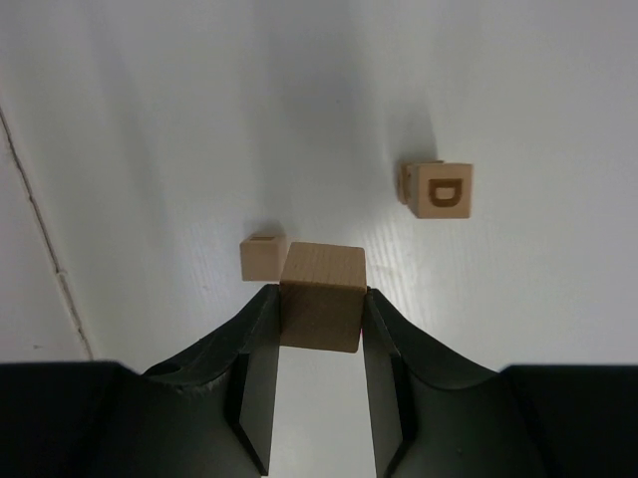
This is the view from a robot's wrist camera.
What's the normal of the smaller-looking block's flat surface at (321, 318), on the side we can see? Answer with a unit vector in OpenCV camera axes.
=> [-0.09, 0.45, -0.89]
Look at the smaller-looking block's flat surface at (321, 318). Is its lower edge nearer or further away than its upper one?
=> further away
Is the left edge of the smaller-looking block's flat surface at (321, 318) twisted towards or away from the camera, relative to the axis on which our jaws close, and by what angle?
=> 5° away
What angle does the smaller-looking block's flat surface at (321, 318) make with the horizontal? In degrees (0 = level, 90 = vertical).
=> 15°
